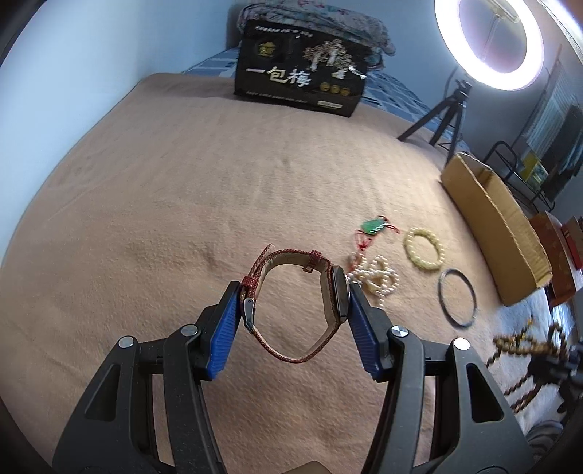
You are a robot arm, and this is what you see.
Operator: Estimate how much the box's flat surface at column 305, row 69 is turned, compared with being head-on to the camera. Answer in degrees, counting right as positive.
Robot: 13
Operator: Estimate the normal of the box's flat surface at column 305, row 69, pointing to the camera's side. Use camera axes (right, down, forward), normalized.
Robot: [0.17, 0.65, -0.74]
